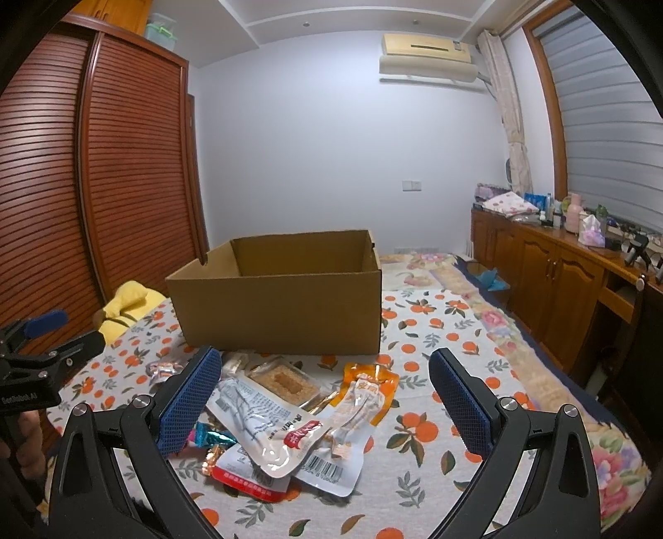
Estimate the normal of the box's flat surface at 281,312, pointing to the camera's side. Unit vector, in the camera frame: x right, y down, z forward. (-0.07, 0.39, -0.92)
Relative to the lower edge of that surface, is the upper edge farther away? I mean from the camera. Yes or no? no
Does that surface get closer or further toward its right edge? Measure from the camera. closer
